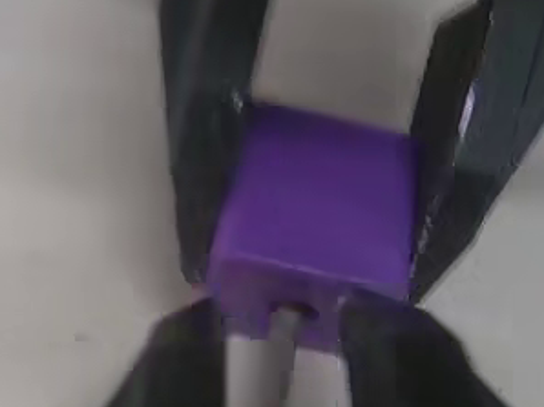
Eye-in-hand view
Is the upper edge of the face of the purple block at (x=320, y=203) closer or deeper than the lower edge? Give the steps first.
Normal (right, down, forward): (0.16, -0.53, -0.83)
Result: deeper
